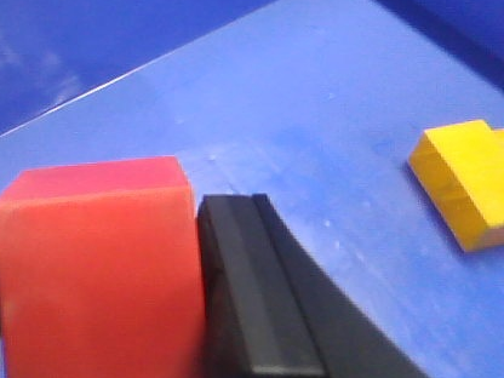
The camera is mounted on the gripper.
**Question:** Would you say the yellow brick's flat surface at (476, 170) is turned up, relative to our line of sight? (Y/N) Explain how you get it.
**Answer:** Normal (right, down, forward): [0.09, -0.51, -0.86]
Result: Y

